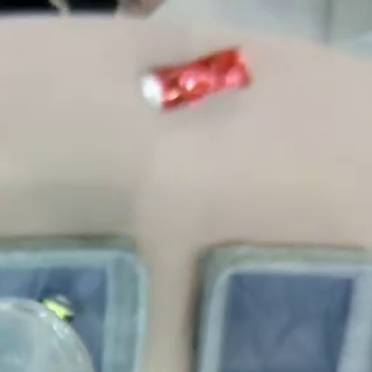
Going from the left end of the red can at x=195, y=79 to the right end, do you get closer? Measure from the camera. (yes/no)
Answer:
No
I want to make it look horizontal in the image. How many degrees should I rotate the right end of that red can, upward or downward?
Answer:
Turn it 18 degrees down
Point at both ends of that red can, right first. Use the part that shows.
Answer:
x=245, y=64 and x=144, y=96
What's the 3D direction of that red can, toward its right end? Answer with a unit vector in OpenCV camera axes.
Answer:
[0.91, -0.34, 0.22]
